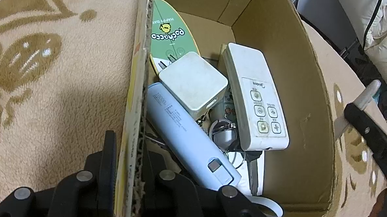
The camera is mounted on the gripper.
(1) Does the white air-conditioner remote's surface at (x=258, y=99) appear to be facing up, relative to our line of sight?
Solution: yes
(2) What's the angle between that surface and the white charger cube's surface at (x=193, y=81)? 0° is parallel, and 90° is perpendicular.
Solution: 15°
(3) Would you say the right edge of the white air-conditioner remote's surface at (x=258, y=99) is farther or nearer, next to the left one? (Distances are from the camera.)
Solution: farther
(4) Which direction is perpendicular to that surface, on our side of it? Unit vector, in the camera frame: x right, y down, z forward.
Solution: (0.36, -0.47, -0.80)
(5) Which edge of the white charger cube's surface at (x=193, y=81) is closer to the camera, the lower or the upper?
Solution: the lower edge
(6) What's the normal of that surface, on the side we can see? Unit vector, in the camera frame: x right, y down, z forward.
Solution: (0.12, -0.42, -0.90)
